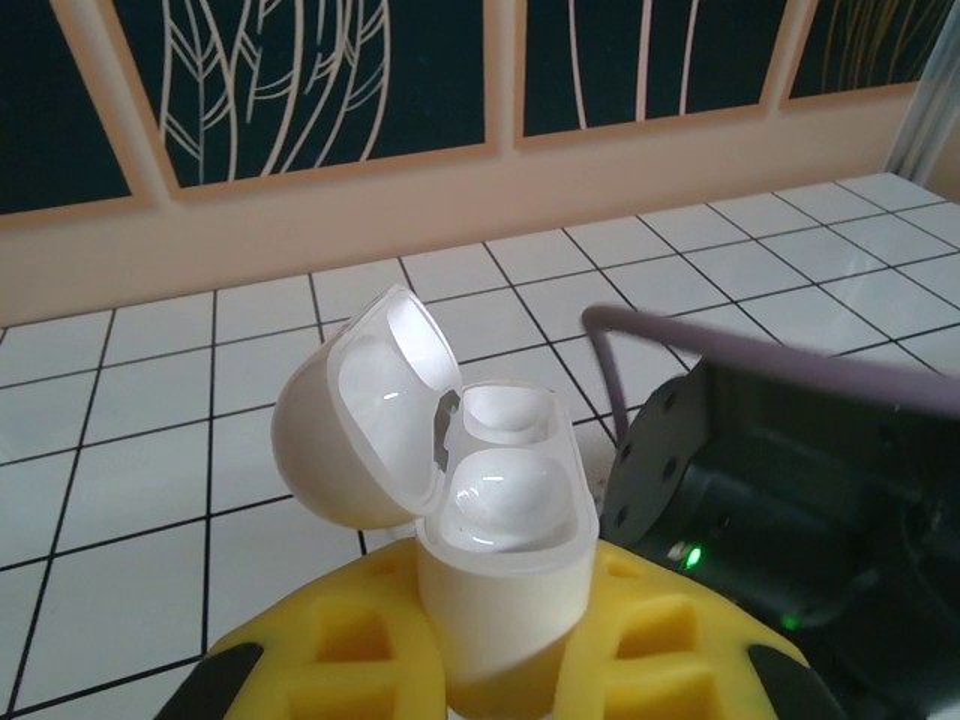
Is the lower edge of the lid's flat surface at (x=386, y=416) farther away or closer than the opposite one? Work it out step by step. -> Normal (right, down, forward): x=0.85, y=-0.49, z=-0.19
Result: closer
